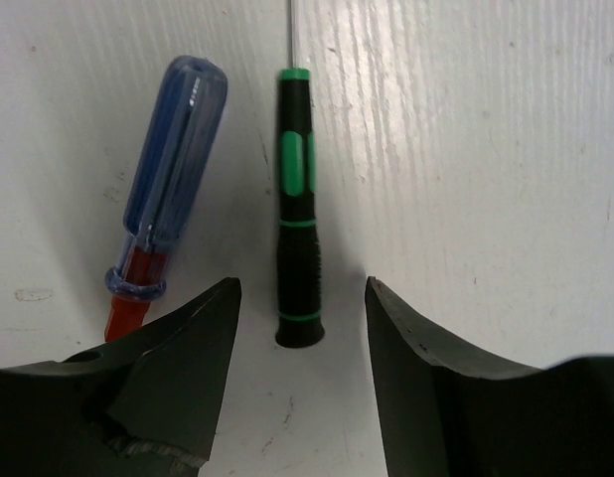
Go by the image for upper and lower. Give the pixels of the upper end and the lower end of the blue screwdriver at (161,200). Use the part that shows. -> (204,59) and (119,343)
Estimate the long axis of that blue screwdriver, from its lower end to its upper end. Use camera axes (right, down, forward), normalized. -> [0.37, -0.90, -0.25]
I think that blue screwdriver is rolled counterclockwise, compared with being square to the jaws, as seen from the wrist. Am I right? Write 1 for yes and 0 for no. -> 0
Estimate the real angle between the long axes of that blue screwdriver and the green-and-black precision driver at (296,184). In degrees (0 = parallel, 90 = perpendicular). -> 22 degrees.
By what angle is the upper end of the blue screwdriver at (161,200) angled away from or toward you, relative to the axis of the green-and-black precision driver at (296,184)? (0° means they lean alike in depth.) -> Toward by 7 degrees.
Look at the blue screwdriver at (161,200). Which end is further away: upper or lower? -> Lower.
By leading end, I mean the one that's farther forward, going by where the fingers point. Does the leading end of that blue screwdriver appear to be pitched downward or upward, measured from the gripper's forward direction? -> Up.
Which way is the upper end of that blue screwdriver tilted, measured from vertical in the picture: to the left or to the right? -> Right.
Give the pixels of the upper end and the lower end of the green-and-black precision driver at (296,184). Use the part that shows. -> (293,0) and (299,347)
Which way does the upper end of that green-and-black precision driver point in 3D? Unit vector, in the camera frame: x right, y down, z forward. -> [-0.01, -0.97, -0.26]
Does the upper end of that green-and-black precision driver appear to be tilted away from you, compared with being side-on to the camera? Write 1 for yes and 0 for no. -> 0
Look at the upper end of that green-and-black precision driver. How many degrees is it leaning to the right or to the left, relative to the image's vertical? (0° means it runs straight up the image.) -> Left by 1 degree.
